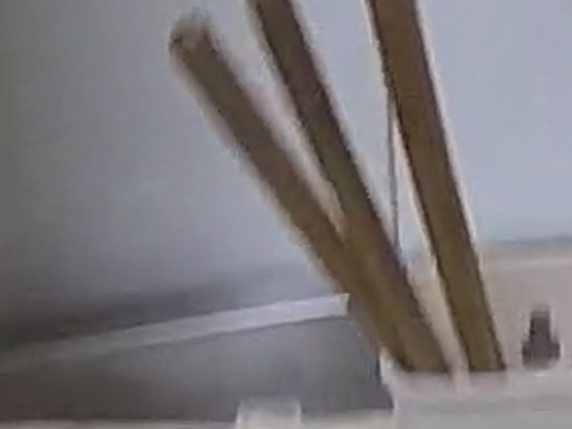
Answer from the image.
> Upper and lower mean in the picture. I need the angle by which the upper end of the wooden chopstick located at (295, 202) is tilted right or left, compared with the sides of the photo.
34 degrees left
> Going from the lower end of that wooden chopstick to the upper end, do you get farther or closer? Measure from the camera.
Closer
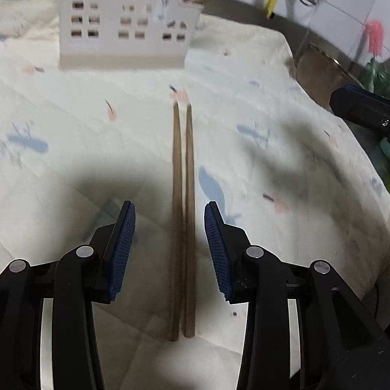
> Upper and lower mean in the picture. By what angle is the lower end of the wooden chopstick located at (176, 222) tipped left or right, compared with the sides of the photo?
1 degree left
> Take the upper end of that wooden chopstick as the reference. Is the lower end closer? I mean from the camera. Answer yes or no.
Yes
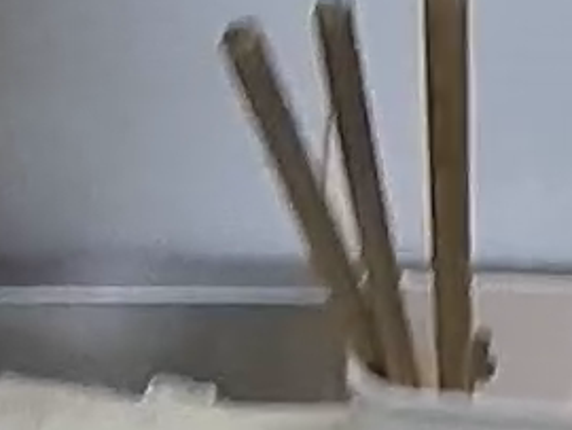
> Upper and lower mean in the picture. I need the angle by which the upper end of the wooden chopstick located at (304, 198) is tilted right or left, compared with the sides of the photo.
22 degrees left
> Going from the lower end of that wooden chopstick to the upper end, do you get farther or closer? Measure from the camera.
Closer
